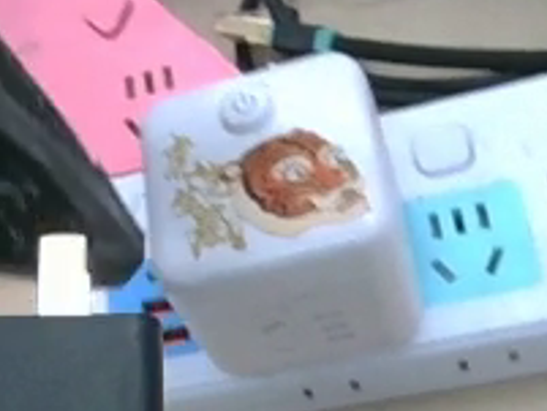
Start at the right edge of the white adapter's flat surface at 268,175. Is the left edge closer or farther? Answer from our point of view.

farther

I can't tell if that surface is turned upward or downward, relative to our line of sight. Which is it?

upward

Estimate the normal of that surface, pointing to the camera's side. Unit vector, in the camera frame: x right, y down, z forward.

[-0.24, -0.50, -0.84]

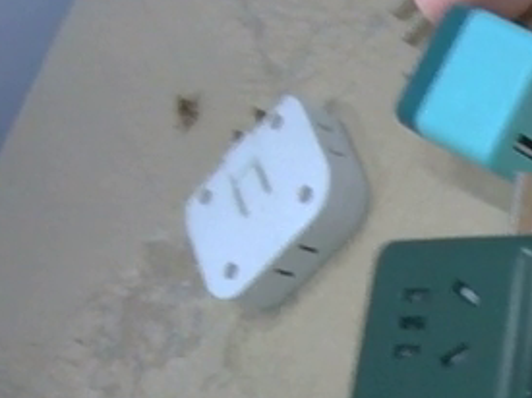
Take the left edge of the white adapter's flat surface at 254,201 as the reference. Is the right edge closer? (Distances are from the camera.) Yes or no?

yes

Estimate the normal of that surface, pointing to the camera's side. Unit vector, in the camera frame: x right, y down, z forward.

[-0.80, -0.29, -0.53]

